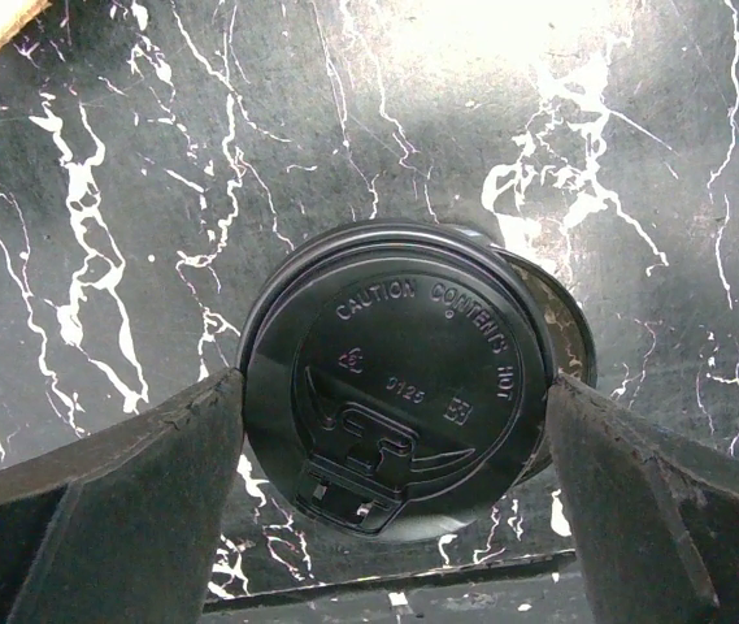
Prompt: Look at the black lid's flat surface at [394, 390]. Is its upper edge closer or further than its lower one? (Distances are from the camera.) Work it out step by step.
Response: Normal (right, down, forward): (-0.07, 0.30, -0.95)
Result: Closer

